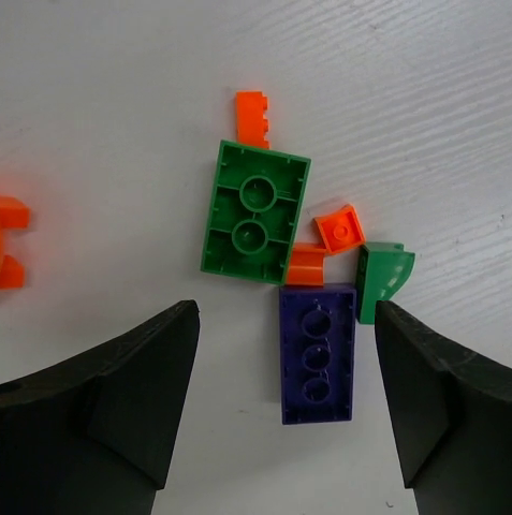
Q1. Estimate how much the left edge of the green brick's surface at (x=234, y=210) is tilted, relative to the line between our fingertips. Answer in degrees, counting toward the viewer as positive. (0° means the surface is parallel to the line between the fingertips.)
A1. 8

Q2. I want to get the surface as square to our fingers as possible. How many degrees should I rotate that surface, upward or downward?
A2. Turn it 37° down

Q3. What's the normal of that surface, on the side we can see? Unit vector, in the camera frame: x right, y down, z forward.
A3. x=0.03, y=0.23, z=-0.97

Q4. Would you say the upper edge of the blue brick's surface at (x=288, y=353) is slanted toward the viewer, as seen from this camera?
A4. Yes

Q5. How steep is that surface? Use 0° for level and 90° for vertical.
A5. 4°

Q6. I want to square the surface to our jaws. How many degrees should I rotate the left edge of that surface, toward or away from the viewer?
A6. Turn it 9° away from the viewer

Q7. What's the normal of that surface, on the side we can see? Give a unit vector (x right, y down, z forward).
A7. x=0.05, y=0.28, z=-0.96

